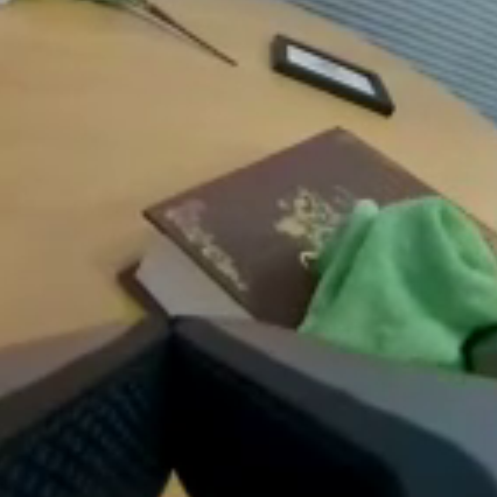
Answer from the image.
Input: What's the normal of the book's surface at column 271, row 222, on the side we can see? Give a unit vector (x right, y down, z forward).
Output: [0.40, -0.69, -0.60]
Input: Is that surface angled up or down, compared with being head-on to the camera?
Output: up
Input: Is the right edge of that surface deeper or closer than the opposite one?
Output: deeper
